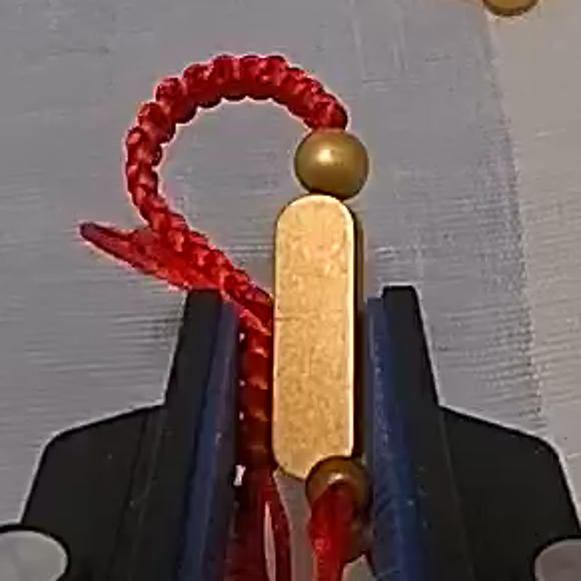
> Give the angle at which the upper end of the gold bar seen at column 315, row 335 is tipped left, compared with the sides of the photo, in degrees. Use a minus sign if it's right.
-2
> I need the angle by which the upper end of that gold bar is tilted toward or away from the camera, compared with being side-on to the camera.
17 degrees away.
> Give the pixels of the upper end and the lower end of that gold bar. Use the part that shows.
column 319, row 194 and column 311, row 476
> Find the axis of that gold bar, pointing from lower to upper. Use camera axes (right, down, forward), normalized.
(0.03, -0.95, 0.32)
